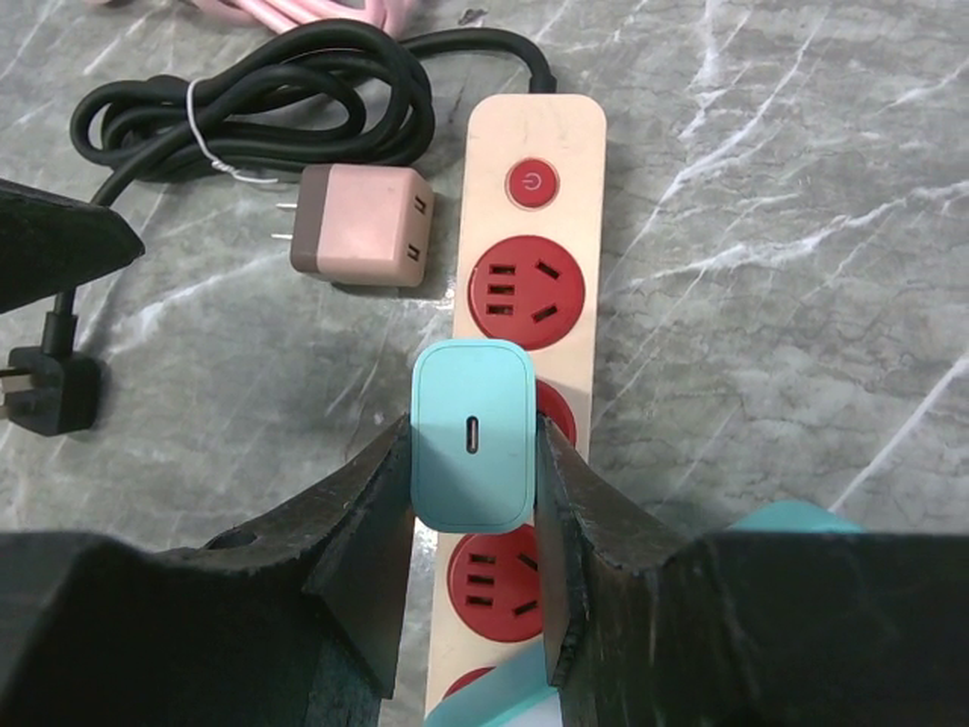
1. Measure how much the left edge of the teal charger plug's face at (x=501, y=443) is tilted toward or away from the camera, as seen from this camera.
4 degrees away
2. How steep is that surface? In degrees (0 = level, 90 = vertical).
10 degrees
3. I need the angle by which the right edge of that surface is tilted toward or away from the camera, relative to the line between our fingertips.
4 degrees toward
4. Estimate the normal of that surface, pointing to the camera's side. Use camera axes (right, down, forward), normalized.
[-0.10, -0.14, -0.99]
